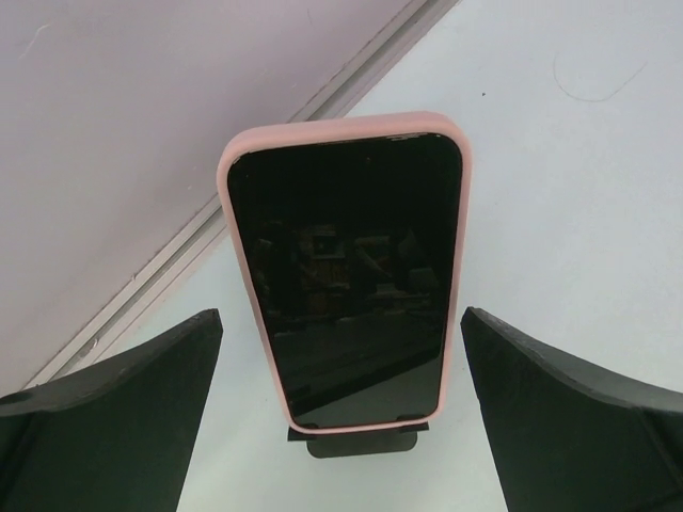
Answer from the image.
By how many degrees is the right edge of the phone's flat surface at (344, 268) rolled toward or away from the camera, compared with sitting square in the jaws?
Away from the camera by 5°
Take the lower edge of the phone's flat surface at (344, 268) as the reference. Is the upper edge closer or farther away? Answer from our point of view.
Closer
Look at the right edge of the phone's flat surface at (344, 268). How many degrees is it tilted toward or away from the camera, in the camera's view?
Away from the camera by 6°
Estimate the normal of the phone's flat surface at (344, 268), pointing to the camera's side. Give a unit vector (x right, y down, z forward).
x=0.07, y=0.61, z=-0.79
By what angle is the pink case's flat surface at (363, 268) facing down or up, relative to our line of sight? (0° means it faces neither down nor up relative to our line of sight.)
Down by 39°
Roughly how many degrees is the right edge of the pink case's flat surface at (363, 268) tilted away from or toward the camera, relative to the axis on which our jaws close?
Away from the camera by 4°
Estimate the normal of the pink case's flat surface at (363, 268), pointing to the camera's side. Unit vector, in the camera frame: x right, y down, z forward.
x=0.07, y=0.60, z=-0.79
